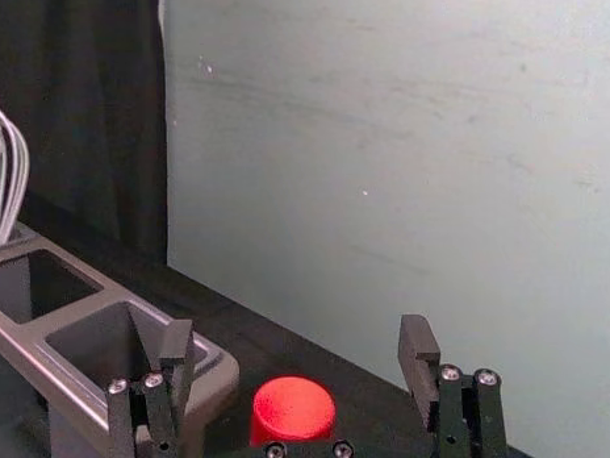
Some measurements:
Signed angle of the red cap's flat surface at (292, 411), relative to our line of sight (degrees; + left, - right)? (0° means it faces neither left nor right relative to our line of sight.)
-3
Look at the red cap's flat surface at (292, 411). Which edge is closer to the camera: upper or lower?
The lower edge.
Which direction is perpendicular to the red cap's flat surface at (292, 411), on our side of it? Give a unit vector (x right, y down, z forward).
[0.05, -0.86, -0.51]
